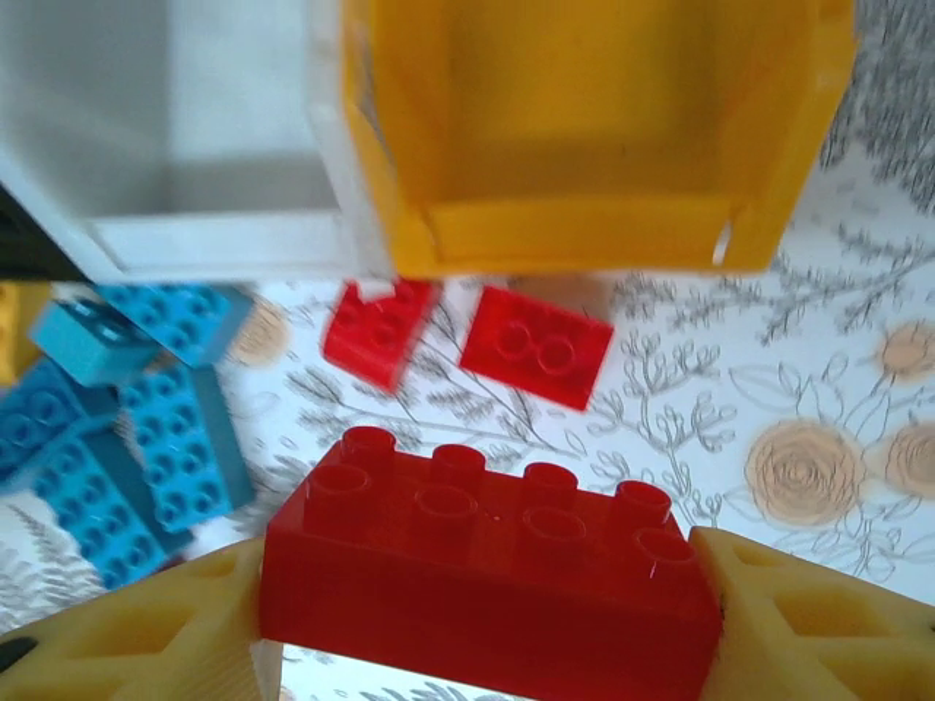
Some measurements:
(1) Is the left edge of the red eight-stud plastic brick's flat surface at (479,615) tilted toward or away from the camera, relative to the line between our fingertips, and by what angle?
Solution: 6 deg away.
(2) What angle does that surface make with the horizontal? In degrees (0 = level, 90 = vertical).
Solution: 11 deg.
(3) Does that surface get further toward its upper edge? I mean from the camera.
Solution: No.
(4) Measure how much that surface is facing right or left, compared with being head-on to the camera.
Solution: 7 deg left.
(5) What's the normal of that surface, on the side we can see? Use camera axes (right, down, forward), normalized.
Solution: (-0.11, 0.22, -0.97)
